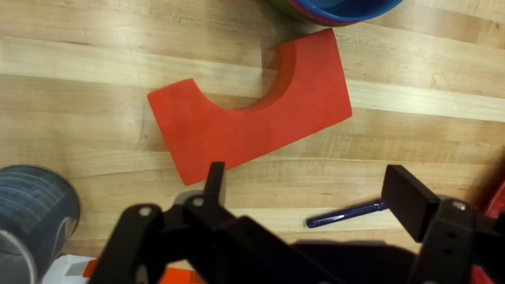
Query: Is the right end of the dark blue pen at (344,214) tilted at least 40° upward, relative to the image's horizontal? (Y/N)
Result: N
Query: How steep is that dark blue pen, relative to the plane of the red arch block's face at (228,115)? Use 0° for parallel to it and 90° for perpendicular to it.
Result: 3°
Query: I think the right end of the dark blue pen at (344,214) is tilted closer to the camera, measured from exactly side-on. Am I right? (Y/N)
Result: N
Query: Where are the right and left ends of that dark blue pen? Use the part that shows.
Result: (385,203) and (306,224)
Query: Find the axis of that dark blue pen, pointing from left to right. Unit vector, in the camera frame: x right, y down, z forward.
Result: [0.95, -0.16, 0.28]
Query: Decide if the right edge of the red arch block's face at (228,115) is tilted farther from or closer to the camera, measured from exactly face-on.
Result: Farther
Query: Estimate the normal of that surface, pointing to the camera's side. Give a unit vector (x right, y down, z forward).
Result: [0.26, 0.17, -0.95]
